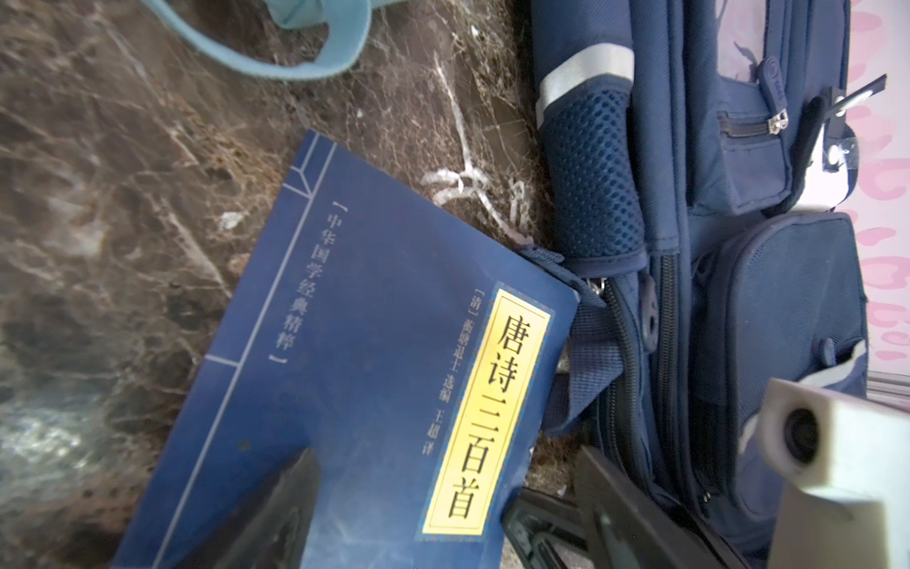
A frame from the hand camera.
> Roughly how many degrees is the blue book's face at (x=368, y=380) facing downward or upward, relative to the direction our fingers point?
Up by 26 degrees
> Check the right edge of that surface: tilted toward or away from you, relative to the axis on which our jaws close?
Away
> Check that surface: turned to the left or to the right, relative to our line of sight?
Right
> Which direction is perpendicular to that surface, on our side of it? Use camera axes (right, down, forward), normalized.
(0.51, 0.01, -0.86)
